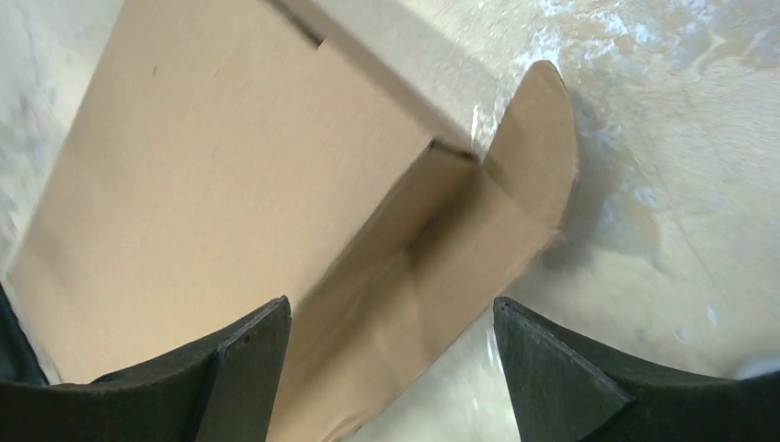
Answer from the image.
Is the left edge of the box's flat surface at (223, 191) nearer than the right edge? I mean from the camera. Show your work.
Normal (right, down, forward): x=-0.44, y=0.02, z=-0.90
Result: no
